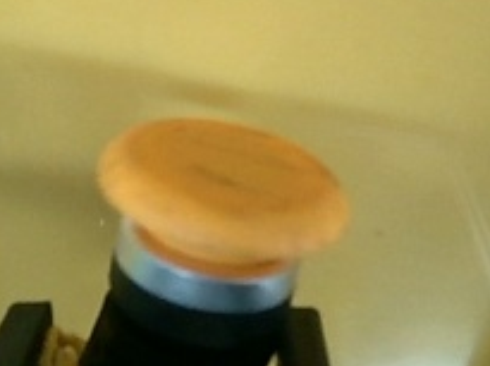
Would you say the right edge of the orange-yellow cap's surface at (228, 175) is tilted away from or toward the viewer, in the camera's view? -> Away from the viewer.
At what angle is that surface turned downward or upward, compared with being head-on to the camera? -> 55° upward.
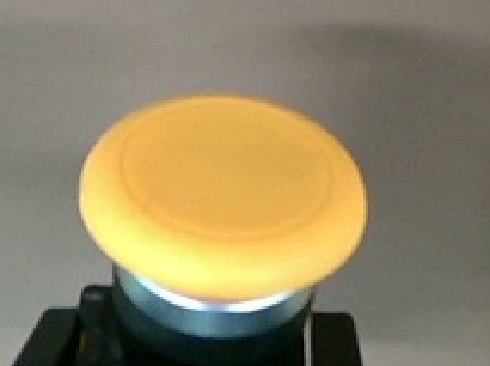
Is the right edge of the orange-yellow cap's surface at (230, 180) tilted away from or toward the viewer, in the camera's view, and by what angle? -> 0°.
